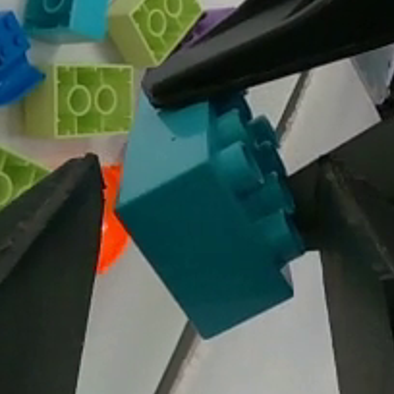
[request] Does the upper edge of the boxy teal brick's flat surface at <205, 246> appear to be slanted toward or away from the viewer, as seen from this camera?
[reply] toward the viewer
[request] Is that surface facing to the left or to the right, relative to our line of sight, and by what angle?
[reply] 0 deg
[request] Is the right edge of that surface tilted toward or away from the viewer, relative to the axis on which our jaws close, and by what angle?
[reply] away from the viewer by 2 deg
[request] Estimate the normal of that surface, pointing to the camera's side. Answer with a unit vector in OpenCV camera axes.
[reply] (-0.01, 0.47, -0.88)
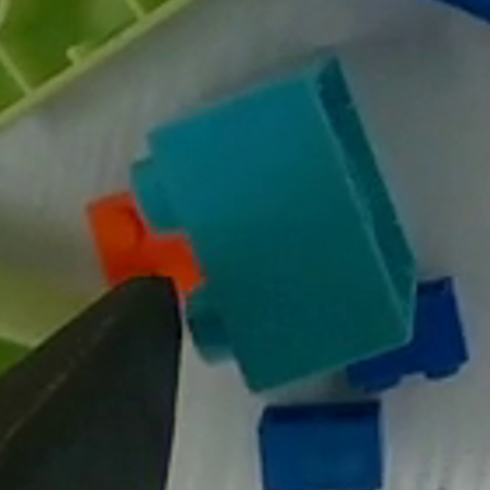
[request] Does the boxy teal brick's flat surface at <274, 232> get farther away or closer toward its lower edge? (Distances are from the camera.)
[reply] farther away
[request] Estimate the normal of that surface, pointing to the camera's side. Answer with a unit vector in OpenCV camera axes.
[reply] (-0.15, 0.24, -0.96)
